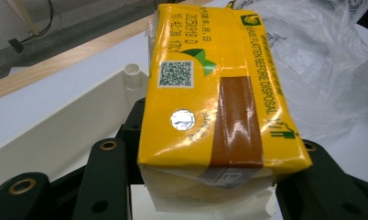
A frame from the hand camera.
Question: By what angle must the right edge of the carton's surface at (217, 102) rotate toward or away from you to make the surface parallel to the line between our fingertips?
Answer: Turn it 1 degree toward me

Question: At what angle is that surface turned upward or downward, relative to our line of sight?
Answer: 31 degrees up

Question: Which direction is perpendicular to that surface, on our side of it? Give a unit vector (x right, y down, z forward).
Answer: (0.06, -0.47, -0.88)

